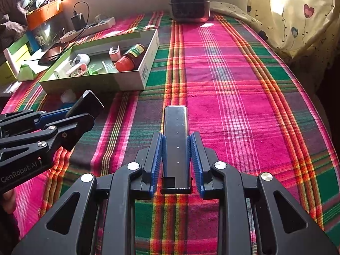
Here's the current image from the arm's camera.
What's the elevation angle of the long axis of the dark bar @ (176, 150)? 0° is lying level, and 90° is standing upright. 3°
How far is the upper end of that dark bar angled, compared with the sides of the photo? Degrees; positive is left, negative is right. 2
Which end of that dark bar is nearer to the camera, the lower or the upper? lower
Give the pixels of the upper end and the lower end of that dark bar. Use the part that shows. (174, 105) and (177, 194)
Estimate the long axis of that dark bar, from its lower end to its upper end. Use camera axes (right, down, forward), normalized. [0.00, -0.81, 0.59]
